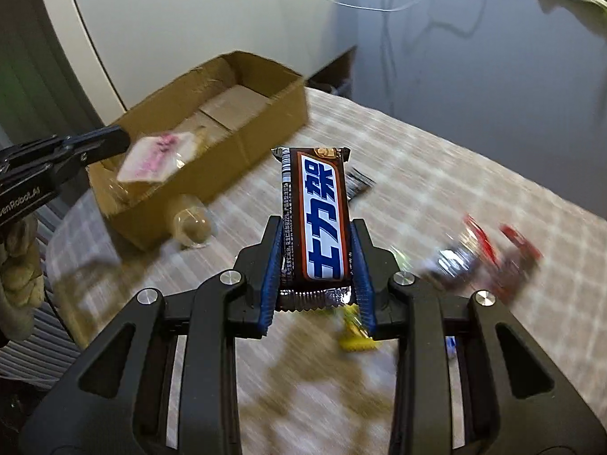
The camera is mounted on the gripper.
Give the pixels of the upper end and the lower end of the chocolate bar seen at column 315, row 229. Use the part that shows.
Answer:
column 312, row 147 and column 319, row 311
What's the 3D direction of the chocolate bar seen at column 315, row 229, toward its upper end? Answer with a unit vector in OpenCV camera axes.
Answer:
(-0.02, -0.95, 0.32)
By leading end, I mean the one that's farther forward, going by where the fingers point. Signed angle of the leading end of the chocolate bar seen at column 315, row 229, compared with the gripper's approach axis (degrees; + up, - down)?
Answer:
42
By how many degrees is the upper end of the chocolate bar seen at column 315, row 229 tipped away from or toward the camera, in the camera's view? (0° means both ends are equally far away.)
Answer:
20 degrees away
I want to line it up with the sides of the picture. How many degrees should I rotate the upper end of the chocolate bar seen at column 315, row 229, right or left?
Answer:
turn it 3 degrees right
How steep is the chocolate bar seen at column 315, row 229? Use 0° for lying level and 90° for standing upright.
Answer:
10 degrees
